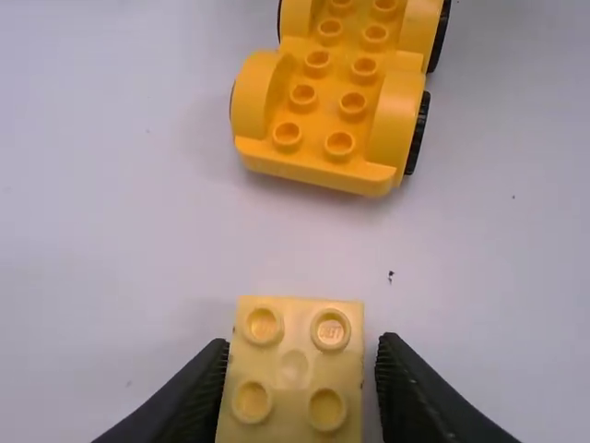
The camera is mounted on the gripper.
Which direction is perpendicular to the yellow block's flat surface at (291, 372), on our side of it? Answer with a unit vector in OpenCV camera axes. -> (-0.09, -0.43, -0.90)
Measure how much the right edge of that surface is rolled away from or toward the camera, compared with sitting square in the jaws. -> 4° toward the camera
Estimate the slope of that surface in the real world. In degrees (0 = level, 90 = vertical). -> 1°
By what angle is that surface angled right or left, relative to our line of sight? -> 6° left
